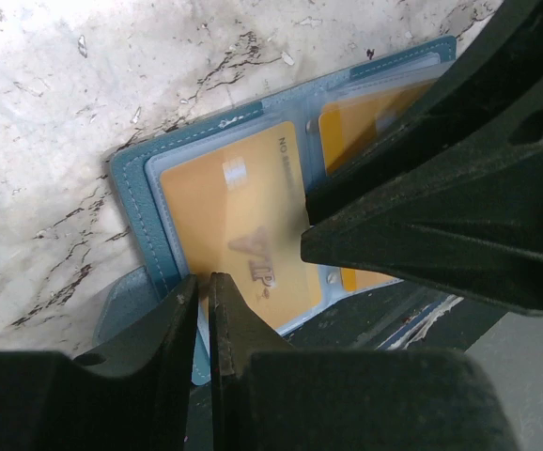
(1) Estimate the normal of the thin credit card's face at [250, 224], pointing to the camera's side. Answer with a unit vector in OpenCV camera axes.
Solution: (0.54, 0.30, -0.78)
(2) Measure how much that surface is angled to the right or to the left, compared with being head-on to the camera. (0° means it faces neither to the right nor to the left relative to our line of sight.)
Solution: right by 32°
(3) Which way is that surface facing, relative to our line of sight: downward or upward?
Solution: down
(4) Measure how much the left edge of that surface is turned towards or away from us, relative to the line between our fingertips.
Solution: towards by 26°
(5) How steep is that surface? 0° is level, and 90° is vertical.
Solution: 1°
